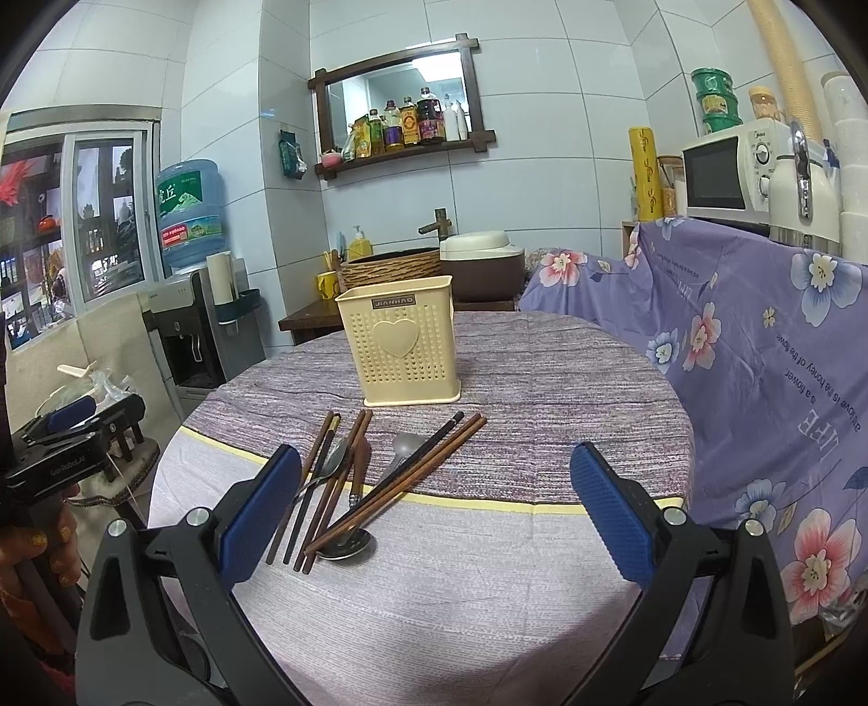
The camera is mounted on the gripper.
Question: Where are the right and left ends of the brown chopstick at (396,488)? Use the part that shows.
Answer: (485,417) and (305,553)

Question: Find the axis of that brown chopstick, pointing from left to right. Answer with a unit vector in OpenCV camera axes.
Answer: x=0.66, y=-0.34, z=0.67

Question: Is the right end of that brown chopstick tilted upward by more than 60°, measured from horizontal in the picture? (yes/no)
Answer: no

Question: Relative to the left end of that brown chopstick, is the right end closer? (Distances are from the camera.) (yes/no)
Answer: no

